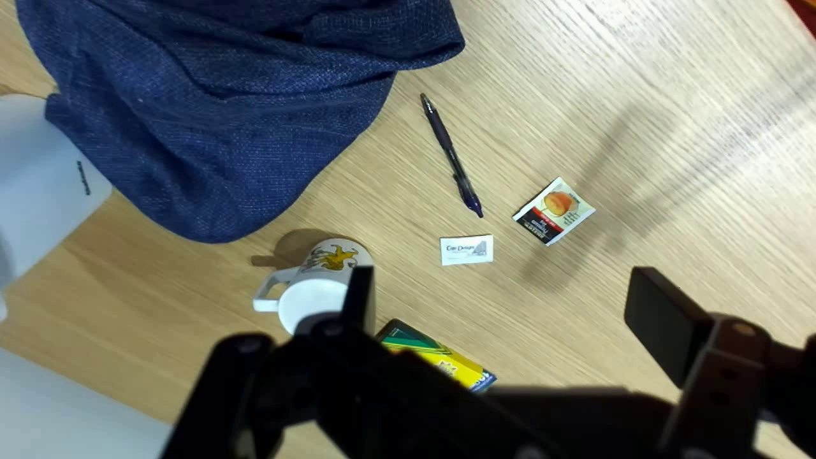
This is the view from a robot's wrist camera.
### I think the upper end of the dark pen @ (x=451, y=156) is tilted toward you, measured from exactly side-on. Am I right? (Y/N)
Y

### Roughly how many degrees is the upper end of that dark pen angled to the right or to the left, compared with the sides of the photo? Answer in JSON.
{"direction": "left", "degrees": 24}

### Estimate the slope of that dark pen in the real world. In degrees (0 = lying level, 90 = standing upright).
1°

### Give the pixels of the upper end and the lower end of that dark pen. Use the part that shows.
(x=423, y=92) and (x=479, y=218)

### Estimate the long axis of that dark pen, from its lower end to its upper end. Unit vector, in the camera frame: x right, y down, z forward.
x=-0.42, y=-0.79, z=-0.45

